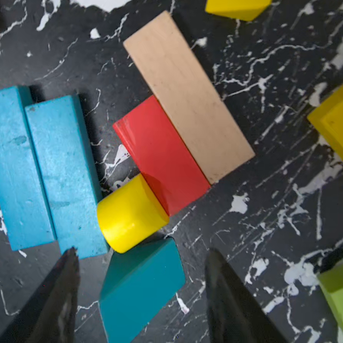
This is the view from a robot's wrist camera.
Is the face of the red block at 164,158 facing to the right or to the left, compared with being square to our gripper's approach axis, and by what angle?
Left by 5 degrees
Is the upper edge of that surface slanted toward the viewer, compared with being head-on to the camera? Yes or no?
Yes
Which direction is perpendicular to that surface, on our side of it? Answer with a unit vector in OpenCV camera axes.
(0.02, 0.30, -0.95)
